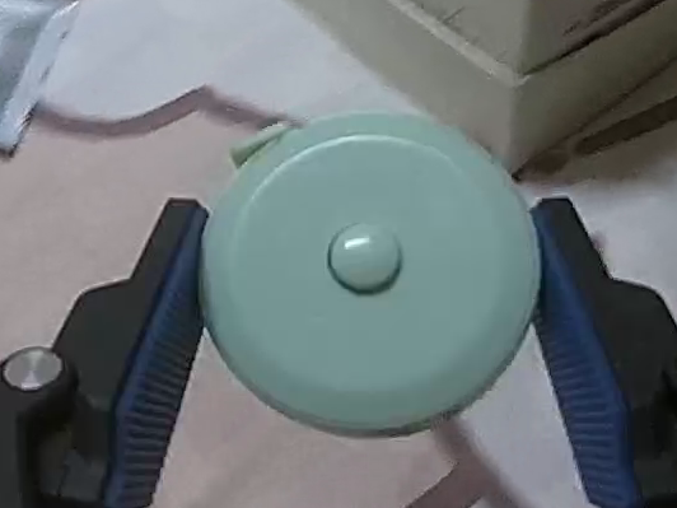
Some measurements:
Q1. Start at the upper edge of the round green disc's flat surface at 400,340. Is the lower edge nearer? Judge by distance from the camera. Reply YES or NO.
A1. YES

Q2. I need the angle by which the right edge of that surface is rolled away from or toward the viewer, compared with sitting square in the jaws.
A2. 4 degrees toward the viewer.

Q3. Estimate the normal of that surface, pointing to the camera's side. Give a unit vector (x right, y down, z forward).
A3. x=-0.08, y=-0.33, z=-0.94

